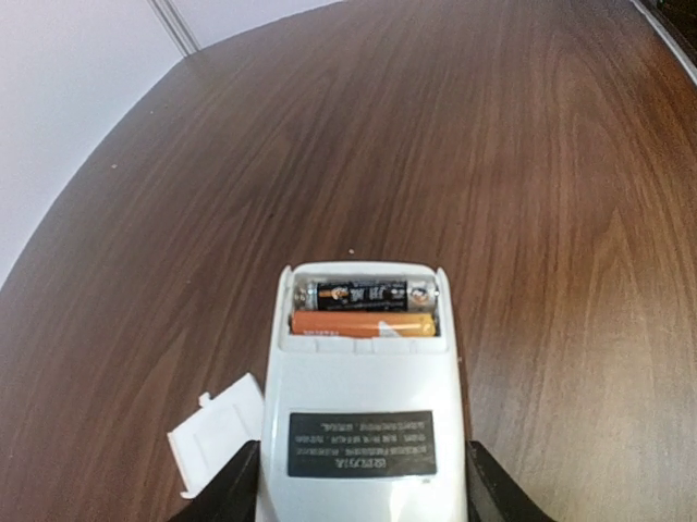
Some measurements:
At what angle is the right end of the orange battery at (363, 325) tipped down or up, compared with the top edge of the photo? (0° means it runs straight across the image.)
2 degrees down
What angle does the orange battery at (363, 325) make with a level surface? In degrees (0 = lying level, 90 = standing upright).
18 degrees
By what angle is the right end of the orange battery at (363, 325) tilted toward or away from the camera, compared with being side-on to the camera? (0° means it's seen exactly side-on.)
1 degree toward
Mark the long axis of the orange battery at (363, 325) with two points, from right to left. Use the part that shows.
(435, 326) and (292, 321)
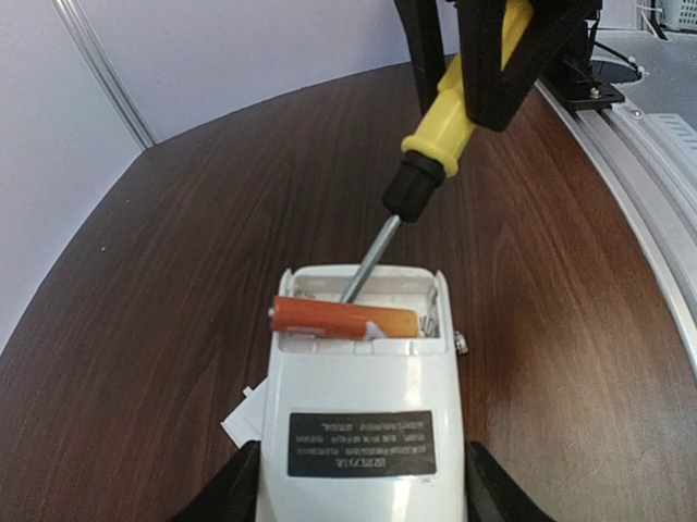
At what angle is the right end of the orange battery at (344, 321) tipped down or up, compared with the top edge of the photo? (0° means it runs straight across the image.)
5 degrees down
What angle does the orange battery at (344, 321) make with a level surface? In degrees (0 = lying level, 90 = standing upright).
23 degrees
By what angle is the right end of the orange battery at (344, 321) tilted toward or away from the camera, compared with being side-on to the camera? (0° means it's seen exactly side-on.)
2 degrees away
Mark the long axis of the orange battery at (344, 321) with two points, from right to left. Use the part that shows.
(419, 326) and (270, 313)
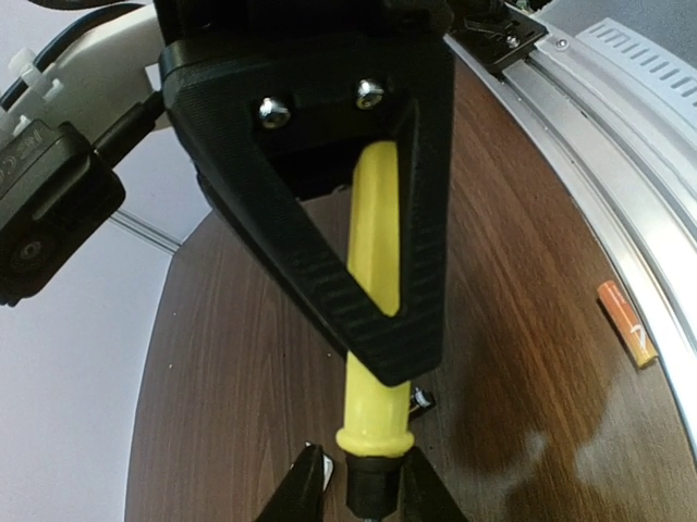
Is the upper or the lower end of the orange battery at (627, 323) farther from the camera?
Upper
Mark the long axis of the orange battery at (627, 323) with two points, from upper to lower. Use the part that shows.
(603, 283) and (648, 363)
